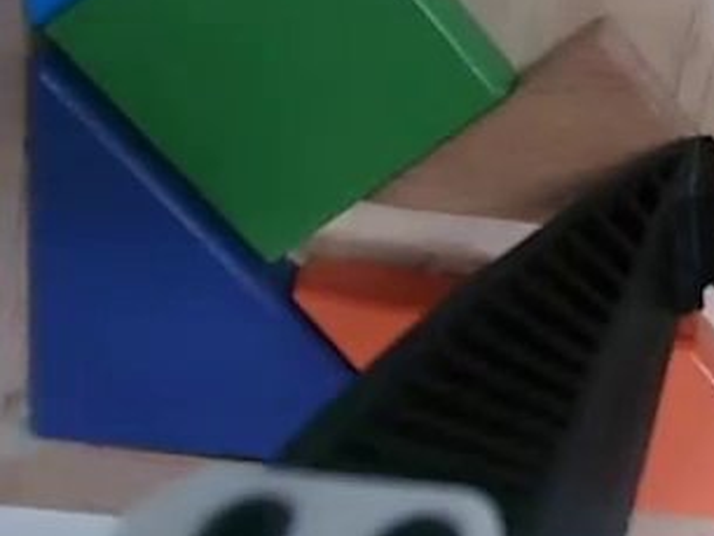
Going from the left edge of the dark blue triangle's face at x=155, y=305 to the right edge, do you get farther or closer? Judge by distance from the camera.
Closer
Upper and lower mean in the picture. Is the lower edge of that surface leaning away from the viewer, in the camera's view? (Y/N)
Y
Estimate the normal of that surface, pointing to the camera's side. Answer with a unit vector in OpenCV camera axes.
x=-0.29, y=0.50, z=-0.82
